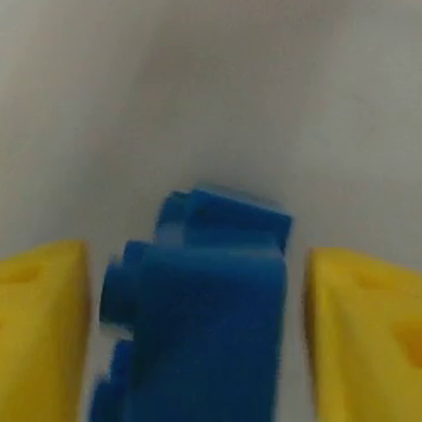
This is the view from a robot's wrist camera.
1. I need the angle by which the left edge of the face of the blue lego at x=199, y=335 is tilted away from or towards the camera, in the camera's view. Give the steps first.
Normal (right, down, forward): (0.03, 0.12, -0.99)
Result: 0 degrees.
